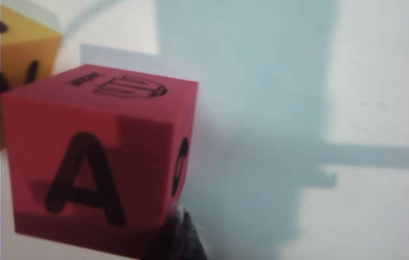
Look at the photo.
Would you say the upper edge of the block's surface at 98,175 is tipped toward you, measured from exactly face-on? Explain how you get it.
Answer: Normal (right, down, forward): (-0.07, 0.36, -0.93)
Result: Yes.
